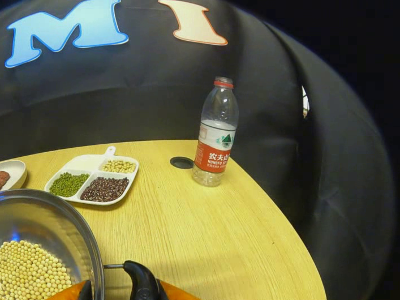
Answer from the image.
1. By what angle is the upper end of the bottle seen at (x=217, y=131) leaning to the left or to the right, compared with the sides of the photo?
Right by 12 degrees
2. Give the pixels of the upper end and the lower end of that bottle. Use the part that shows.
(x=225, y=77) and (x=202, y=185)
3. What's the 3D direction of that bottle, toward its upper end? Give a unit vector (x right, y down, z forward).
x=0.23, y=-0.95, z=-0.20
